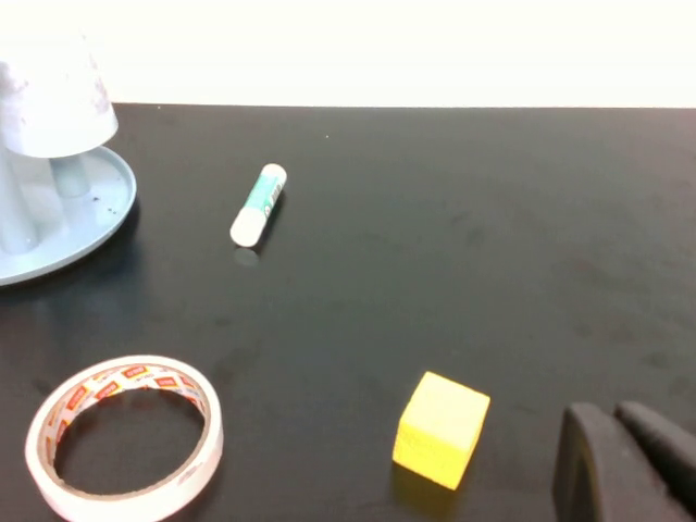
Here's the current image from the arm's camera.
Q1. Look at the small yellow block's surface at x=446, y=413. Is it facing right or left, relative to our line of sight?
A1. right

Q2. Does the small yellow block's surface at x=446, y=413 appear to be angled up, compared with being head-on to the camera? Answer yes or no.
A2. yes

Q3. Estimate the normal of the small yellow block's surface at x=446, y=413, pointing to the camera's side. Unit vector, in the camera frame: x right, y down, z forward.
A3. (0.08, -0.74, -0.67)

